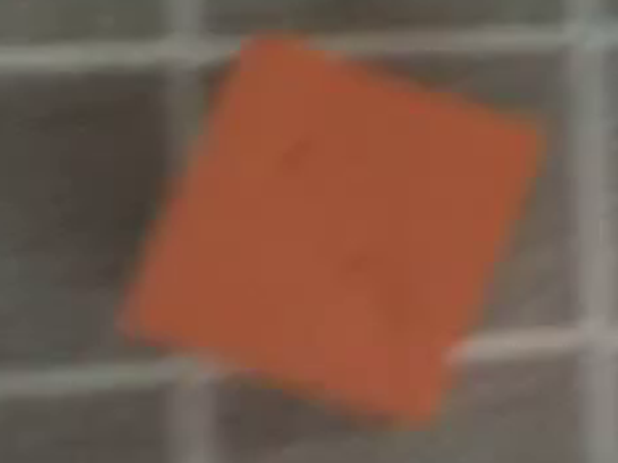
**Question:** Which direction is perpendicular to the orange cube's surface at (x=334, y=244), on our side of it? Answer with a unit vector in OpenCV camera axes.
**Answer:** [0.00, -0.03, -1.00]

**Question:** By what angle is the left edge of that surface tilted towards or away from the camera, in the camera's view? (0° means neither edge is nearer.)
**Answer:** 1 degree towards the camera

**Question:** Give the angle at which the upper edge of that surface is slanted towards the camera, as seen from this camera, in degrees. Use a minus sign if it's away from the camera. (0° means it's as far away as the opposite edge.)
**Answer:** -1

